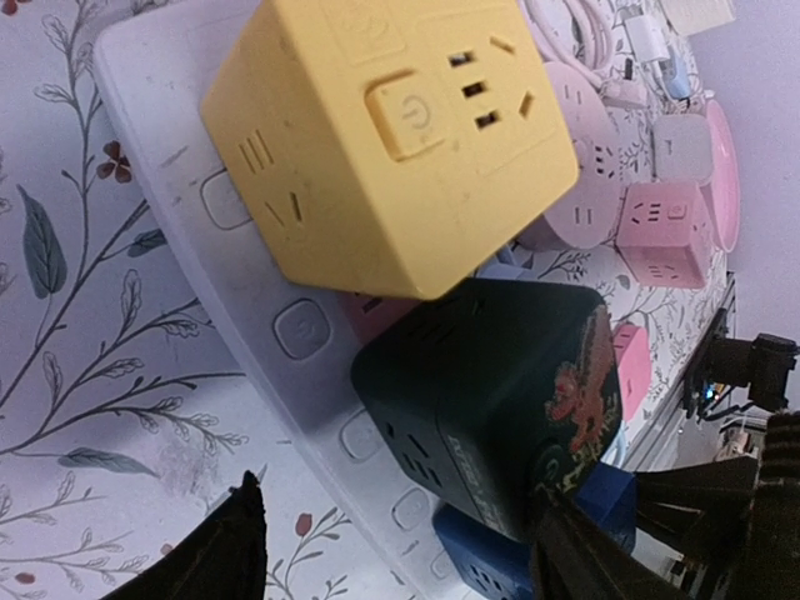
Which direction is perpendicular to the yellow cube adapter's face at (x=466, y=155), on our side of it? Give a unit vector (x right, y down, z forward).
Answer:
x=0.57, y=0.08, z=-0.82
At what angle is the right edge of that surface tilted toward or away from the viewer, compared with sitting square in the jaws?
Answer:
Away by 35°
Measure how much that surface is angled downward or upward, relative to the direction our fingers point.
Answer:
Up by 20°
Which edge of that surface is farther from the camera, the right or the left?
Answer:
Right
